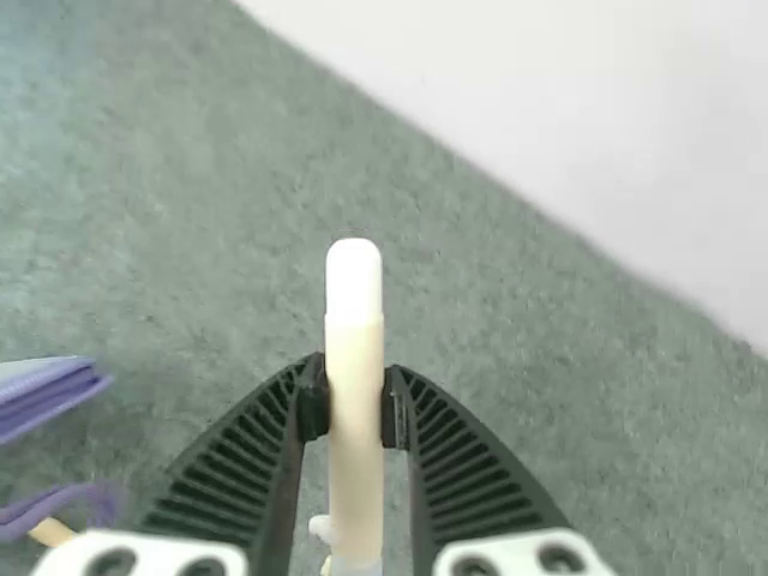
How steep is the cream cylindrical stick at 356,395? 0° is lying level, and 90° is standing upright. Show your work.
Ends: upper 355,238; lower 356,573
Axis, lower to upper (right, down, forward): (0.01, -0.96, -0.27)
Up: (0.21, -0.36, -0.91)
Result: 36°
